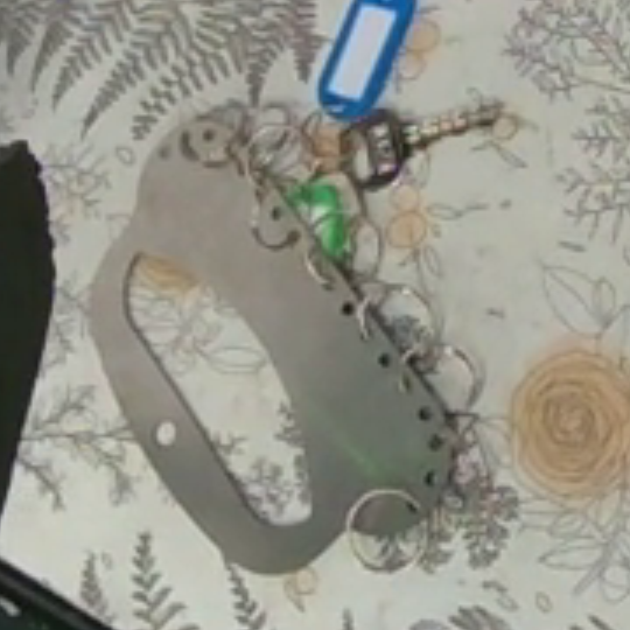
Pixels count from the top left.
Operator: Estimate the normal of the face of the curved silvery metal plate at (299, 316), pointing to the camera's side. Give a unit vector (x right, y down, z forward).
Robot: x=-0.51, y=-0.13, z=-0.85
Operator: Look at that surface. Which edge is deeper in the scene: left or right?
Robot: The left edge
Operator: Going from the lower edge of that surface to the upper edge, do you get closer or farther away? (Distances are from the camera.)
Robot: Farther away
